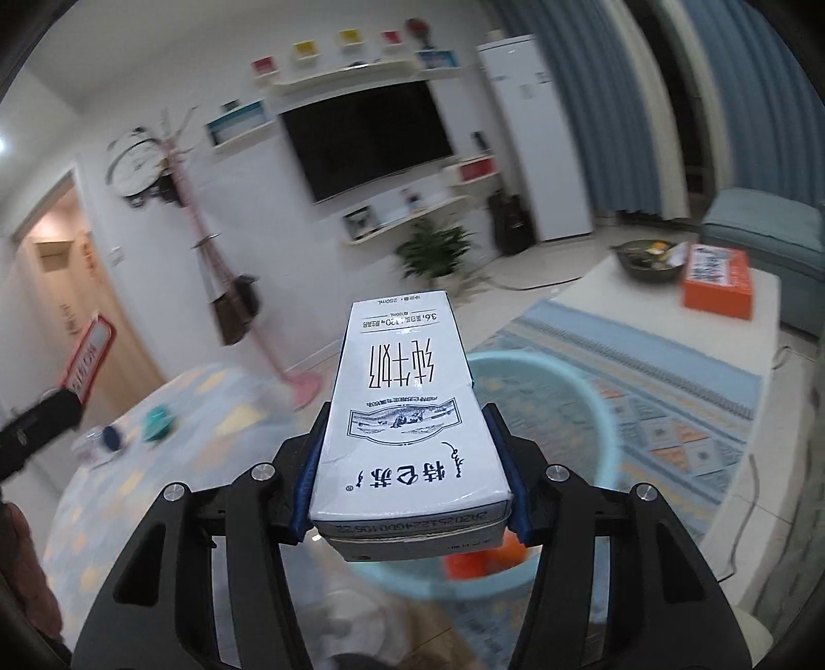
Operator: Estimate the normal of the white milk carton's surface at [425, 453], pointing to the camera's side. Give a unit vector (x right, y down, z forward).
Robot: (-0.05, -0.86, -0.50)
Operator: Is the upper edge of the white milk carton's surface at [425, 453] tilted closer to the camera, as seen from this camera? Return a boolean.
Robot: False
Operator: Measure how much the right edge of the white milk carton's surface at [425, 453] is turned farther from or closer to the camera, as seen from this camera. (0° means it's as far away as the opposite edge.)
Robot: Closer by 2°
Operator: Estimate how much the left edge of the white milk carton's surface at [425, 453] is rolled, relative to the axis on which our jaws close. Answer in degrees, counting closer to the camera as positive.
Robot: -3
